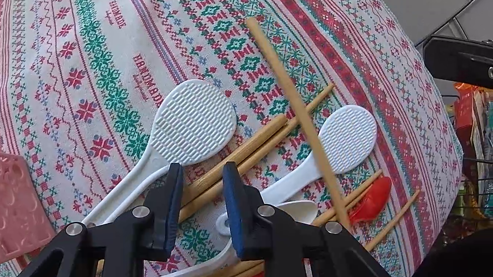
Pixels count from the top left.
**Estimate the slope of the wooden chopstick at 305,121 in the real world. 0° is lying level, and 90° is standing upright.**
1°.

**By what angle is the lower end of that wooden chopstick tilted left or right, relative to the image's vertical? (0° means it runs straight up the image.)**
25° right.

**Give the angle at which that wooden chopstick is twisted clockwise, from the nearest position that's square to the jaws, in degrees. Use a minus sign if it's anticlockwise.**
-27

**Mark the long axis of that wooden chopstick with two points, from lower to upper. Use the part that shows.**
347,231 and 247,18

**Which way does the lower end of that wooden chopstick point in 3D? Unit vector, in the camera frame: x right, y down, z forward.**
(0.42, 0.91, -0.04)

